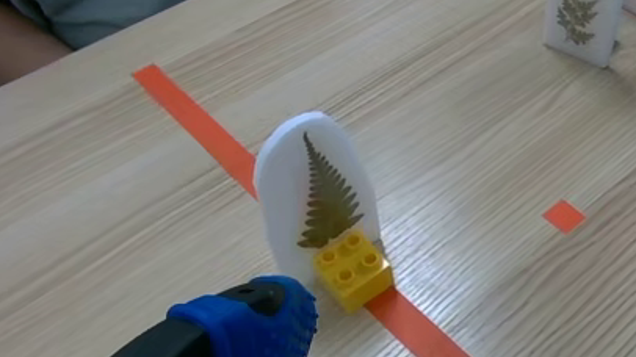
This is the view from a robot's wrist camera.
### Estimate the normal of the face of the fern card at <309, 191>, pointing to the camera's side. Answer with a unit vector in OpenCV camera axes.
(0.42, 0.51, -0.75)

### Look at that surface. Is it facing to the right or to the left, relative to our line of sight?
right

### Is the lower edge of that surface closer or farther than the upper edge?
farther

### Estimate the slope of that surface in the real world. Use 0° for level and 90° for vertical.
86°

